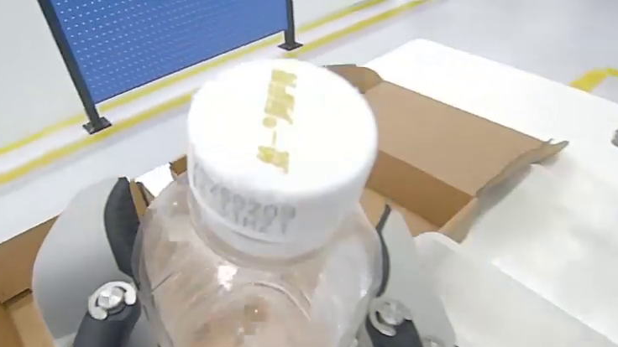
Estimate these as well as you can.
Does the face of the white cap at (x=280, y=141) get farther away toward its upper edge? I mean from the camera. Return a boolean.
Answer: true
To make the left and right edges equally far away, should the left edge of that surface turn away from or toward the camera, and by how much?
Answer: turn it away from the camera by 7 degrees
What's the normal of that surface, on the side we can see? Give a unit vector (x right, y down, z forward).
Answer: [0.15, -0.57, -0.80]
